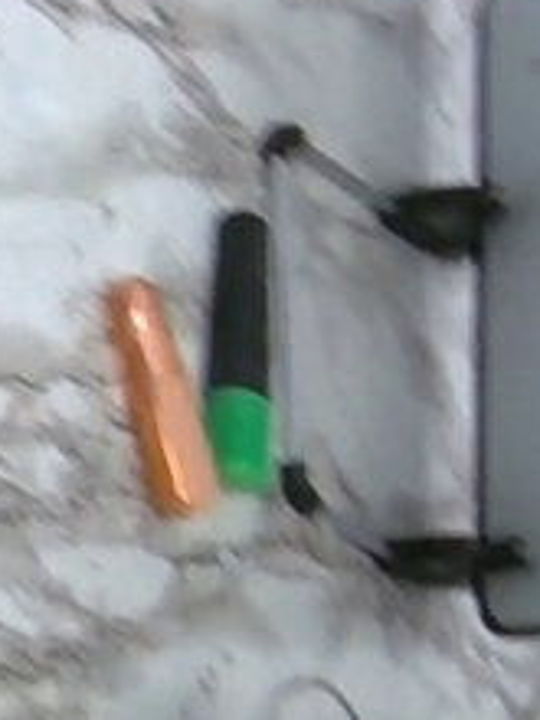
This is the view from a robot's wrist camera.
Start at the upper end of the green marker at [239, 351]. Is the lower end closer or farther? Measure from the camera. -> closer
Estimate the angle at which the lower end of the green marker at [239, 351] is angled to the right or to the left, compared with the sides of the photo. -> 0°
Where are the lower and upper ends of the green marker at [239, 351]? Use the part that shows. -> [239, 489] and [239, 210]
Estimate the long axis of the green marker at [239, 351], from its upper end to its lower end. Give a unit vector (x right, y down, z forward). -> x=0.03, y=0.93, z=-0.37
